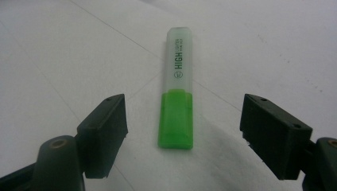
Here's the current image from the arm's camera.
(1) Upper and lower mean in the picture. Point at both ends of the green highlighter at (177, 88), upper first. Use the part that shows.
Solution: (179, 27) and (176, 148)
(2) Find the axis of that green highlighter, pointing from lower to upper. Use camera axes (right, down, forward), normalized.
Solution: (0.05, -0.84, 0.54)
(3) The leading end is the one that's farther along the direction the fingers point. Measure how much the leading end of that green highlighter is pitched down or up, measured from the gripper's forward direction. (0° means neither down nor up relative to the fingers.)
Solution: Up by 39°.
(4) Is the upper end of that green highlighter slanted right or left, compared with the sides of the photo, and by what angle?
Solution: Right by 1°.
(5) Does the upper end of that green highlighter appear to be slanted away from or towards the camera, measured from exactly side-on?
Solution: Away.
